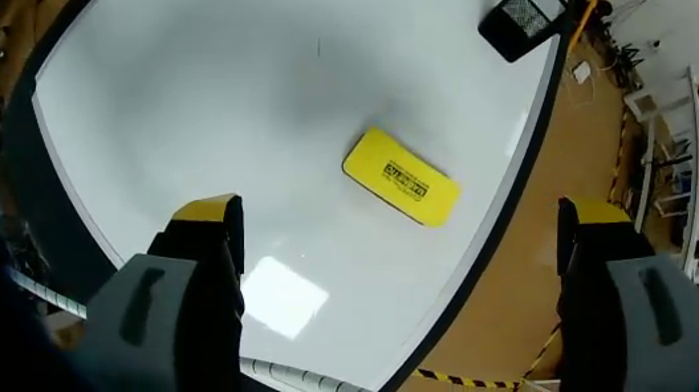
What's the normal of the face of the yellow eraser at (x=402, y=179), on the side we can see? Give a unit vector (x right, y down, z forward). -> [0.14, 0.03, -0.99]
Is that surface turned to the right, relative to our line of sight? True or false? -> true
